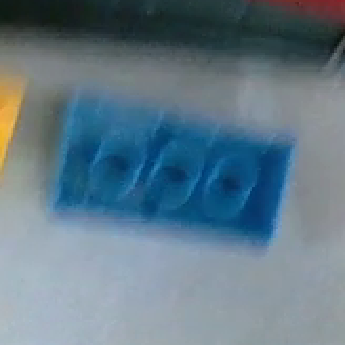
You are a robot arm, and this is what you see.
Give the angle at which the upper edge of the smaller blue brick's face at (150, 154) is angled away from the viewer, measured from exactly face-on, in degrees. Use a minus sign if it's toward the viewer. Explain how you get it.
Normal (right, down, forward): [0.29, 0.16, -0.94]
Result: -8

